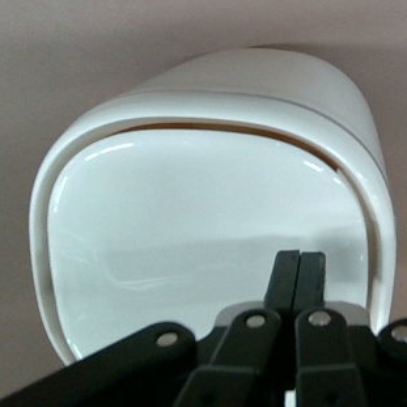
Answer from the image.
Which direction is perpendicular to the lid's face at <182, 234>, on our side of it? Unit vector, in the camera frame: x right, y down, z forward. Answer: (-0.26, 0.43, -0.86)
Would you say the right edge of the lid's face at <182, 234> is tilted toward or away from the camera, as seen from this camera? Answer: toward
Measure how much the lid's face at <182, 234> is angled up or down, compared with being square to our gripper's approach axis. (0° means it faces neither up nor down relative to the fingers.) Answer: down by 6°
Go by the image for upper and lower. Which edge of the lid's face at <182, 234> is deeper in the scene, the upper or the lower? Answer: lower
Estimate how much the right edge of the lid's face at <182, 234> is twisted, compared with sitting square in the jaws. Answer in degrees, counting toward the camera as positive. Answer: 1
